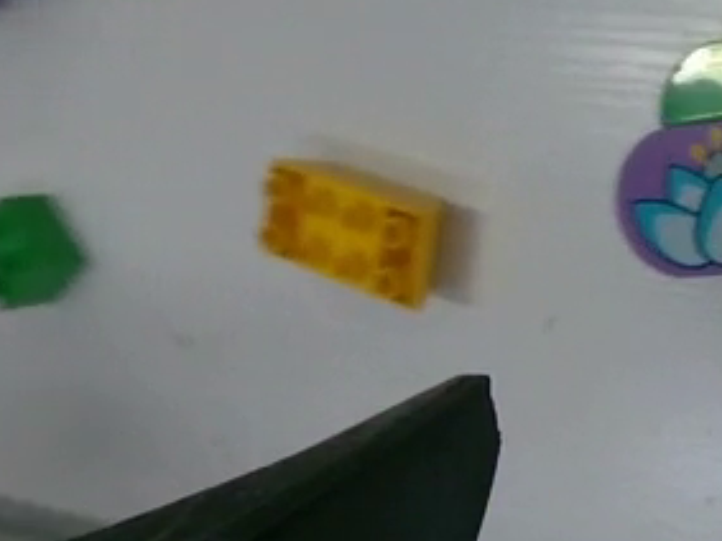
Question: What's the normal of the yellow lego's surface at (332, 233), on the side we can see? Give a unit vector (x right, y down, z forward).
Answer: x=-0.70, y=0.10, z=-0.71

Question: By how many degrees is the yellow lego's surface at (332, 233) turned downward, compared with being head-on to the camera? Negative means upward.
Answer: 6

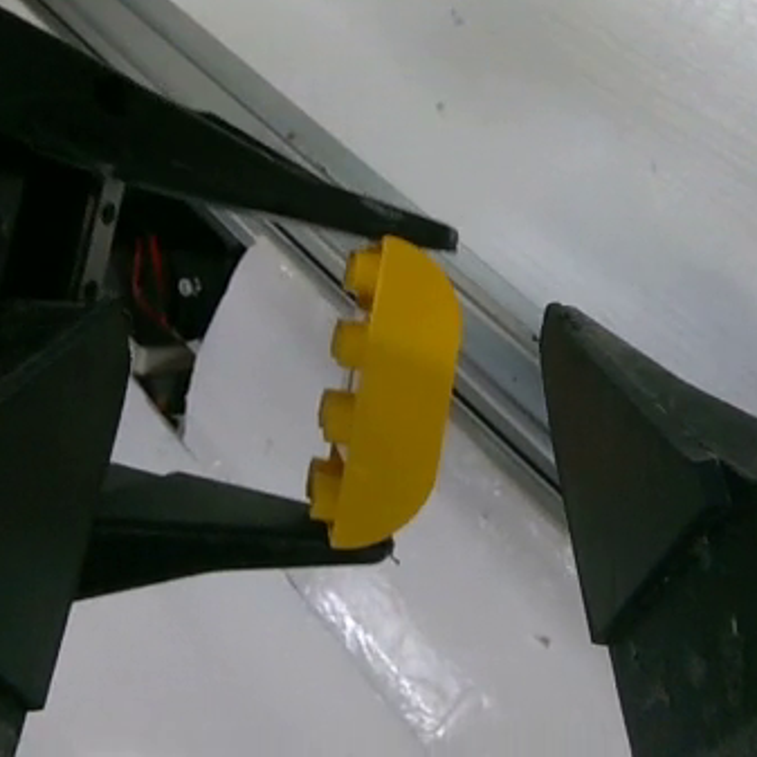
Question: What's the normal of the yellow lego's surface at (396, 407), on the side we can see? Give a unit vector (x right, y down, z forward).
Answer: x=0.04, y=0.11, z=-0.99

